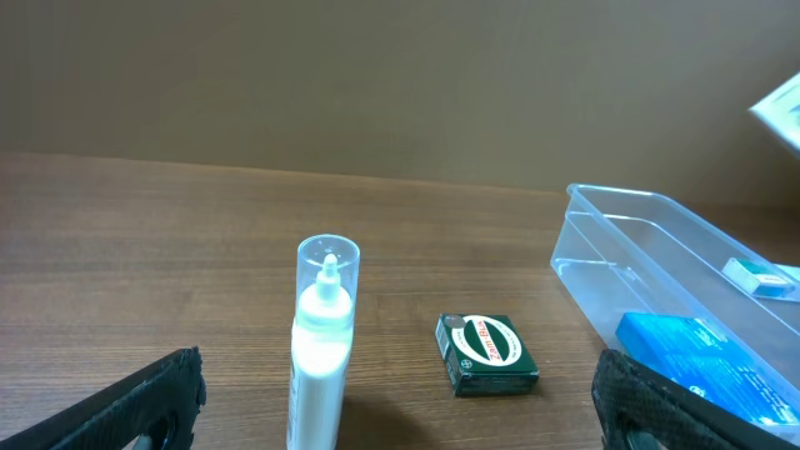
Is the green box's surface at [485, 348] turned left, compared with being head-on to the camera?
no
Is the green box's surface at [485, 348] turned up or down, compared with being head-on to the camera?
up
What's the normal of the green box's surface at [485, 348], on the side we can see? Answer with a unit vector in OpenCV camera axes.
x=0.16, y=-0.86, z=-0.49
